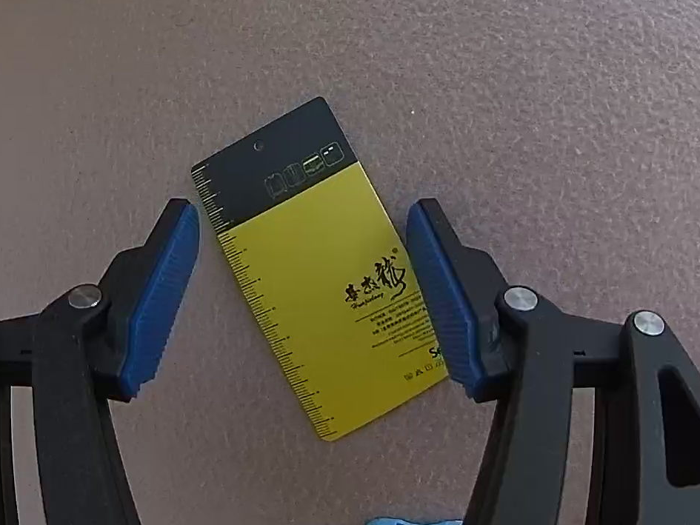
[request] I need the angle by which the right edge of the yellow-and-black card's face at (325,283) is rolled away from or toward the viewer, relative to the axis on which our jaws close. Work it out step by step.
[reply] Normal (right, down, forward): x=-0.16, y=0.09, z=-0.98
Line between the fingertips: x=0.99, y=-0.02, z=0.11
Result: toward by 15 degrees
